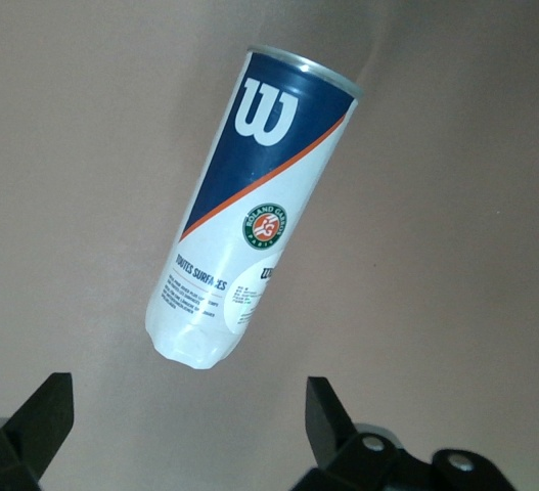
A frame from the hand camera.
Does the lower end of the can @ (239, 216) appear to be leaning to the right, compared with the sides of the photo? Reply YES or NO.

NO

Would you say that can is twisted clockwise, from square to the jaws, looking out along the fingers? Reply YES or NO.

YES

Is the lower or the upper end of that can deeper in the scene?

Lower.

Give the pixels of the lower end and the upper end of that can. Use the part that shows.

(180, 363) and (304, 58)

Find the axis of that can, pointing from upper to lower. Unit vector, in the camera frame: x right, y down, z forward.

[-0.39, 0.88, 0.26]

